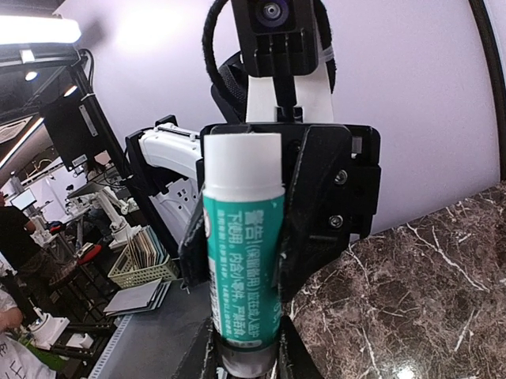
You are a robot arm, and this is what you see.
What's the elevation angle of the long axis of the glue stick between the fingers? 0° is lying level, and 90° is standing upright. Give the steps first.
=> Ends: upper (239, 134); lower (251, 378)
Axis, lower to upper (right, down, forward): [-0.04, -0.98, -0.21]
Up: [-0.40, -0.85, -0.34]
Result: 67 degrees.
